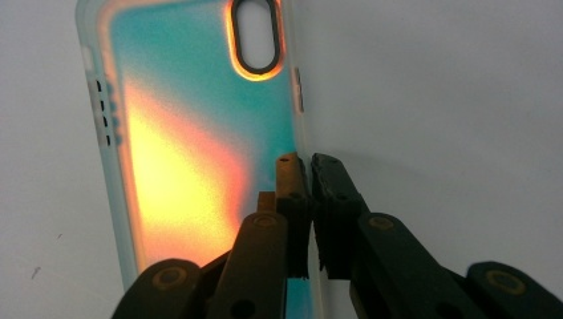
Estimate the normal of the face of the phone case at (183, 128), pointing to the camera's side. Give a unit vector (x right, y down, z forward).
(-0.01, 0.12, -0.99)
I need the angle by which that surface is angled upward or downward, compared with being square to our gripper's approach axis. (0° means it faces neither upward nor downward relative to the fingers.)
11° up
